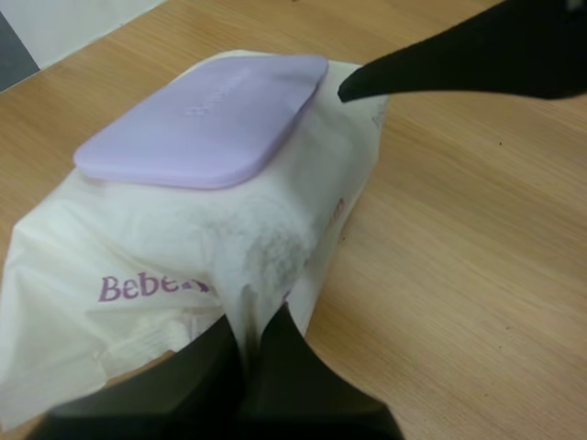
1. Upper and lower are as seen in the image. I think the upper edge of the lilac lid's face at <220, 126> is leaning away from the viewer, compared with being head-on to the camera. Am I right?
yes
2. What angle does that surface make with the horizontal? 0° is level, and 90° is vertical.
17 degrees
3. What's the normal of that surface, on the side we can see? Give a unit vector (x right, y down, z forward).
[-0.02, -0.71, -0.70]
